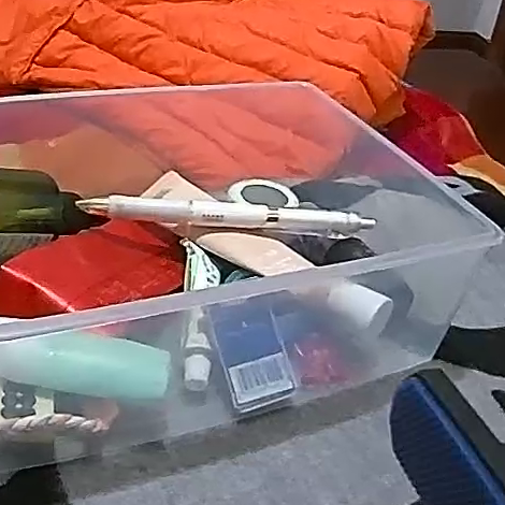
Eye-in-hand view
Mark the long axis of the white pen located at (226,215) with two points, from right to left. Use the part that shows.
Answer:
(375,225) and (76,204)
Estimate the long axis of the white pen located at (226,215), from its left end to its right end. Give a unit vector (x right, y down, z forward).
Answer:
x=0.99, y=0.07, z=0.16
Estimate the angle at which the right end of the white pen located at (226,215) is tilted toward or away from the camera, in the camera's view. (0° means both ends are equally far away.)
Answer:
7 degrees away
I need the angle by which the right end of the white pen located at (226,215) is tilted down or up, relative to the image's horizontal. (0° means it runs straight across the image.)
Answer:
4 degrees down
